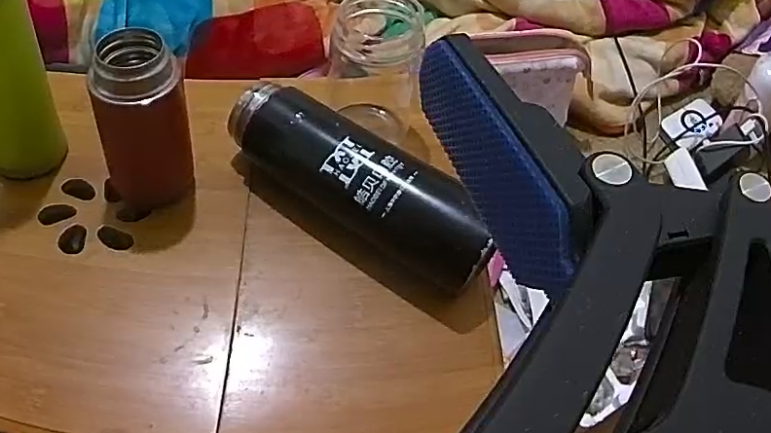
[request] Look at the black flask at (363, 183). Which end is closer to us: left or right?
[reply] right
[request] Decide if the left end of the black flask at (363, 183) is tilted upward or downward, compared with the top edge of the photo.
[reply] up
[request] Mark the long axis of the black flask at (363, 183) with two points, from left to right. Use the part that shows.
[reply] (241, 96) and (486, 263)
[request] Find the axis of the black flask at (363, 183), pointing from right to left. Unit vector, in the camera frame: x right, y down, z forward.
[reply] (-0.78, -0.57, 0.27)
